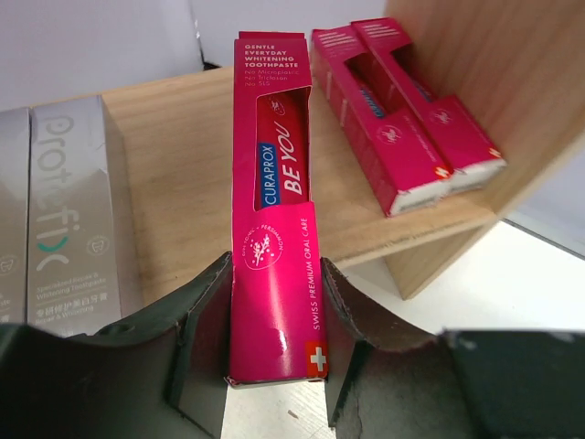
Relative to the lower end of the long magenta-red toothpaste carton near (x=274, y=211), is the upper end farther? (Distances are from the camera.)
Yep.
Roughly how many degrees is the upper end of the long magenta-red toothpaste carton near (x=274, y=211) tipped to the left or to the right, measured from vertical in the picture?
2 deg left.
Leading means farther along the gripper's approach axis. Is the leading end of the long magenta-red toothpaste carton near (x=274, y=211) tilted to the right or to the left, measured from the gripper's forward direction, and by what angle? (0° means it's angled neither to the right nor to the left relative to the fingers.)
3 deg left.
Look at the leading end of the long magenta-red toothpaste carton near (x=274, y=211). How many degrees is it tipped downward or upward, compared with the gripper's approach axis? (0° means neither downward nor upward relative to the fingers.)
11 deg up.
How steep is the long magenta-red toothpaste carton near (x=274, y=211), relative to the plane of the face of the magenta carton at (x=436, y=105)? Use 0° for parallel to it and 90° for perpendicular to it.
2 deg.
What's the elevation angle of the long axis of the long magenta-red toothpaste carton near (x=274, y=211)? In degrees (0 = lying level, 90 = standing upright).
1 deg.
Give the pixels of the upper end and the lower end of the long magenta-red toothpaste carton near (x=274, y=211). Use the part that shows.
(x=269, y=32) and (x=279, y=385)
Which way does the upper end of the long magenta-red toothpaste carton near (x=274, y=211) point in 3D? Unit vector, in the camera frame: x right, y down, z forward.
(-0.05, -0.87, 0.48)
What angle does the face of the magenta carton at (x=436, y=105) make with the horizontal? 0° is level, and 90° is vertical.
1 deg.
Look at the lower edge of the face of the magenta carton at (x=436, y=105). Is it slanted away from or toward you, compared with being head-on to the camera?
Toward.
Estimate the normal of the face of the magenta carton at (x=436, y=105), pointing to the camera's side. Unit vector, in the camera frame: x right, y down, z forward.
(0.04, -0.51, -0.86)
